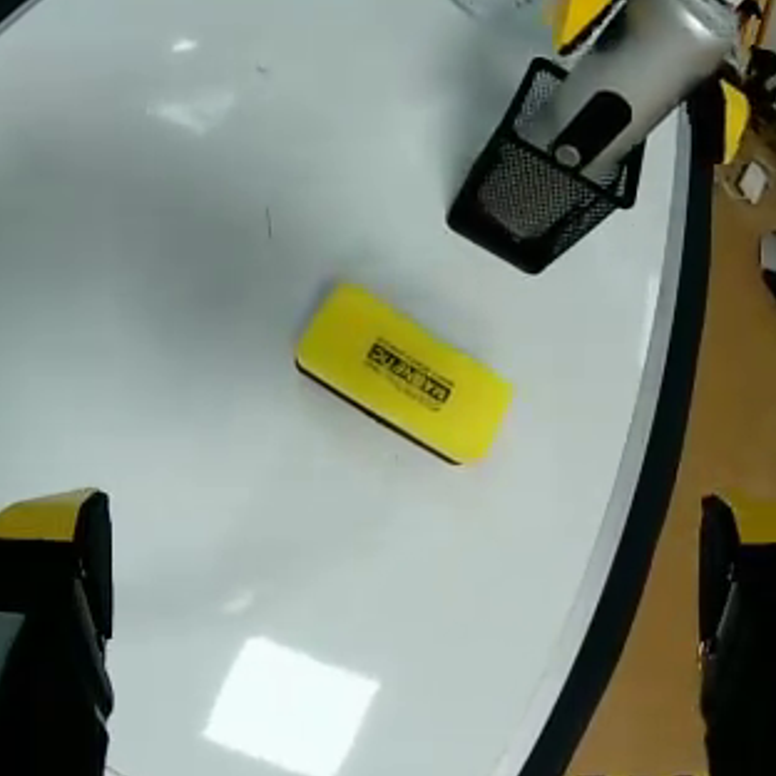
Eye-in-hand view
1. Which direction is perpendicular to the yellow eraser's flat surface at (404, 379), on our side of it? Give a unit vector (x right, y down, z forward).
x=0.20, y=-0.20, z=-0.96
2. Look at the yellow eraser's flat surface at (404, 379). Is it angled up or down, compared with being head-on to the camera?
up
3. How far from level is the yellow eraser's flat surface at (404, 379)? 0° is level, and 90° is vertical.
1 degree
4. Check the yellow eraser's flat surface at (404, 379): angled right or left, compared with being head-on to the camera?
right
